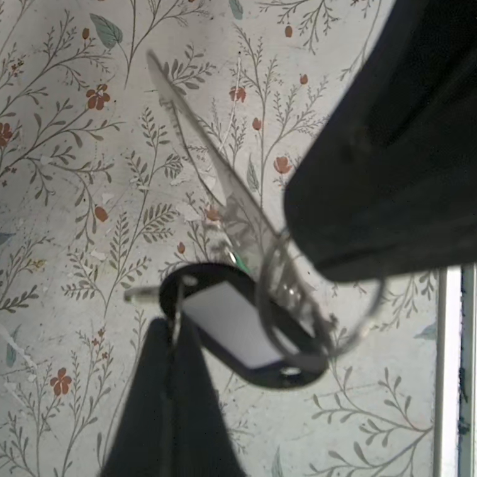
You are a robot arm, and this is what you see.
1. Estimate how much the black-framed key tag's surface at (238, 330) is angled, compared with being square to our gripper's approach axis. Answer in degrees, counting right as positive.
1
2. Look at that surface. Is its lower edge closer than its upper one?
No.
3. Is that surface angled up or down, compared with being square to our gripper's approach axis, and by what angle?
Down by 6 degrees.
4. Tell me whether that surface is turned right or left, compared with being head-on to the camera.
Right.
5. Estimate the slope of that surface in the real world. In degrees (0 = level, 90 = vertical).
46 degrees.
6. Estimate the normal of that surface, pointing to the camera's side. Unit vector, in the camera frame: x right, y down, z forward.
(0.14, 0.76, -0.64)
